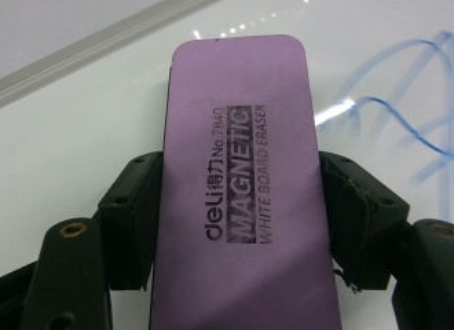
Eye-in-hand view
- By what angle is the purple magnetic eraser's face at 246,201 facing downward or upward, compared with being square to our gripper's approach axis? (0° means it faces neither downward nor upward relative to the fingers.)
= Up by 39 degrees
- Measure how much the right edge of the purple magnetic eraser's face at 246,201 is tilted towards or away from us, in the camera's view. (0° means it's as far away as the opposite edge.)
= Away by 4 degrees
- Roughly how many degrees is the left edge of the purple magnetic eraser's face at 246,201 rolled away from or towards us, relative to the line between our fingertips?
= Away by 3 degrees
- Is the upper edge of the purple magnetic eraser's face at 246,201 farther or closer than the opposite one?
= Farther
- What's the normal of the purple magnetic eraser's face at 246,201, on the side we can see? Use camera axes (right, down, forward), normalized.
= (0.00, -0.36, -0.93)
